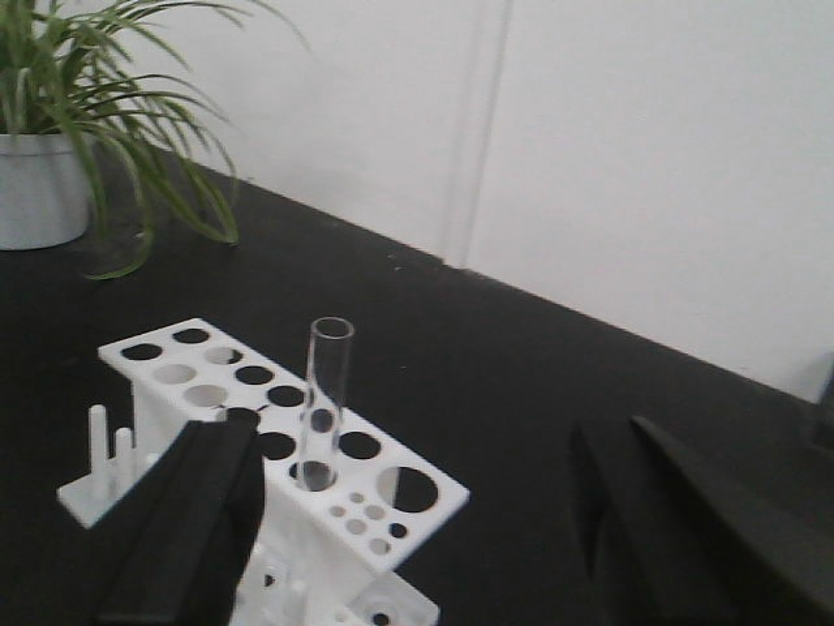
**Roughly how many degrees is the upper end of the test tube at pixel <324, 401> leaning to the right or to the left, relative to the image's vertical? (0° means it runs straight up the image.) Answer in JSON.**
{"direction": "right", "degrees": 5}

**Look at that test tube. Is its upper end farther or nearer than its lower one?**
Nearer.

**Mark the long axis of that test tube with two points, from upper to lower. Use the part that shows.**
<332, 317> and <315, 491>

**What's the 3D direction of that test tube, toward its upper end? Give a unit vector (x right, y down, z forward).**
x=0.15, y=-0.82, z=-0.55

